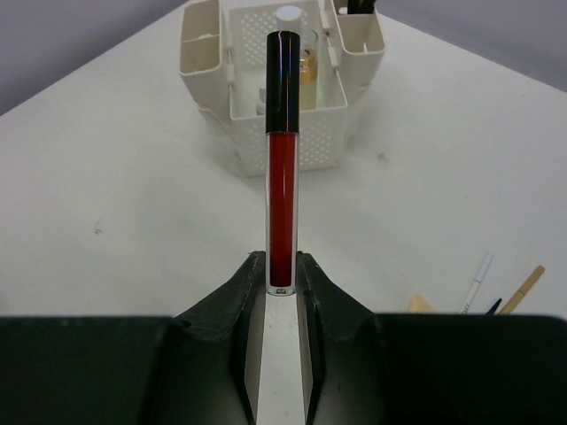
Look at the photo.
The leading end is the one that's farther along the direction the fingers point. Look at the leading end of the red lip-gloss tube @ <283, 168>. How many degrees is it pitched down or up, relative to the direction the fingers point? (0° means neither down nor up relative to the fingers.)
up by 46 deg
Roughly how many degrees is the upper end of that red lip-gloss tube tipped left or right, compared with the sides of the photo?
0 deg
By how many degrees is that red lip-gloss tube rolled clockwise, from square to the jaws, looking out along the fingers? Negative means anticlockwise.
1
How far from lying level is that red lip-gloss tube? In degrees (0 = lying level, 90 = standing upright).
35 deg
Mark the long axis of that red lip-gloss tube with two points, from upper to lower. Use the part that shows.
<283, 31> and <283, 295>
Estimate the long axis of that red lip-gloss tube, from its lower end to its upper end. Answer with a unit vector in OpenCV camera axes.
x=0.00, y=-1.00, z=-0.09
